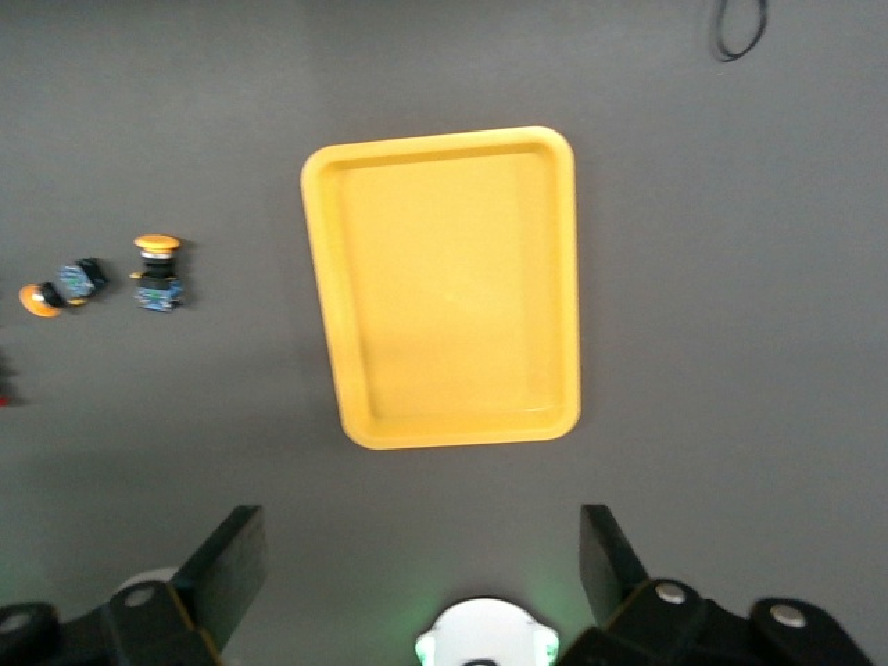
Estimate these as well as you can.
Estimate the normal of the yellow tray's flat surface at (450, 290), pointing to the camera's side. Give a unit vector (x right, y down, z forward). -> (-0.06, 0.31, -0.95)
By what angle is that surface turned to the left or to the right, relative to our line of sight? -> 3° left.
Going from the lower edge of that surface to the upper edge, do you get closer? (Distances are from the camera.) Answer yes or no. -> Yes.
